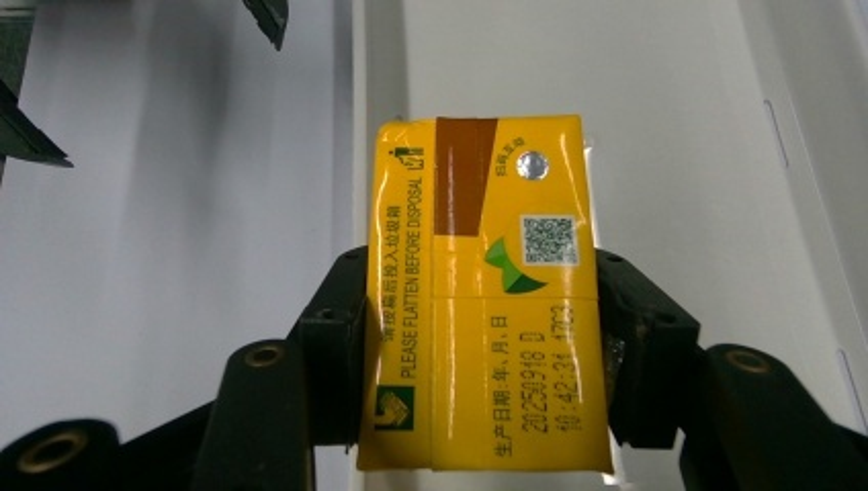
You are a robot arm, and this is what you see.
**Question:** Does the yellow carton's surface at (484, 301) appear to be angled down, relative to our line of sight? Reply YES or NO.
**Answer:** NO

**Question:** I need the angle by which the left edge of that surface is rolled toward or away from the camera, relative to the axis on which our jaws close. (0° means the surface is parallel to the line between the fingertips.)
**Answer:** Away by 3 degrees.

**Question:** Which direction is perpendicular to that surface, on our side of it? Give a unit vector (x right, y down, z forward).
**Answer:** x=-0.04, y=-0.28, z=-0.96

